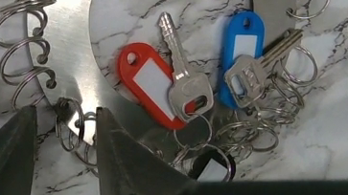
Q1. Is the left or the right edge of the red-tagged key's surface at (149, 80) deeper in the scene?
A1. The right edge.

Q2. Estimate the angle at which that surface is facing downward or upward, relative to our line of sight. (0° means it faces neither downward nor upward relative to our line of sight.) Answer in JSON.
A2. {"direction": "down", "degrees": 5}

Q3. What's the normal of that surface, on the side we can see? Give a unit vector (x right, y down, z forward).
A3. [0.58, 0.11, -0.81]

